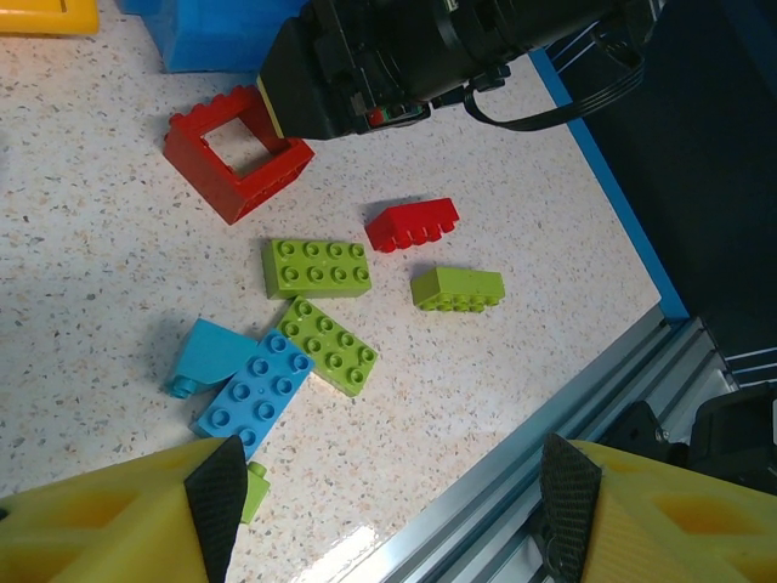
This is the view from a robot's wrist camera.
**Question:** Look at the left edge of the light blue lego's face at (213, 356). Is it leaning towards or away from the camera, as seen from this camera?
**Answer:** Towards.

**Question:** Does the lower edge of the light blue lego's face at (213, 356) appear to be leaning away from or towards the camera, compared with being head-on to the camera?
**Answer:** Towards.

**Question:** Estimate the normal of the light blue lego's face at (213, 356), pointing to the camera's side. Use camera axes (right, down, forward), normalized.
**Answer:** [0.54, -0.32, -0.78]

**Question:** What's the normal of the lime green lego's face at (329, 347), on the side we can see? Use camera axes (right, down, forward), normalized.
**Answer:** [0.53, -0.33, -0.78]

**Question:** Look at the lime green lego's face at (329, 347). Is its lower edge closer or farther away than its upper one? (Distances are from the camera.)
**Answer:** Closer.

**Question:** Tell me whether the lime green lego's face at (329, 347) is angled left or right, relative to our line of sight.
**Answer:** Right.

